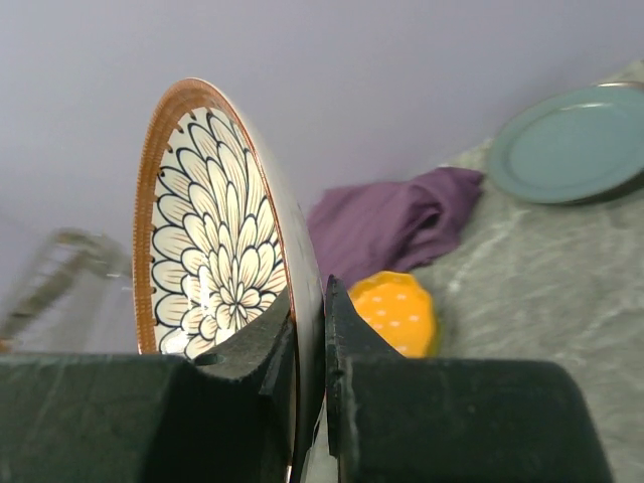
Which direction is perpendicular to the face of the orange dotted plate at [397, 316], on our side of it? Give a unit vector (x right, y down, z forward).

[-0.69, -0.50, -0.52]

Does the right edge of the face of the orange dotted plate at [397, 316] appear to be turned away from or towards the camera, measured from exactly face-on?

Towards the camera

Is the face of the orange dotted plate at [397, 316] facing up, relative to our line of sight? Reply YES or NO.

YES

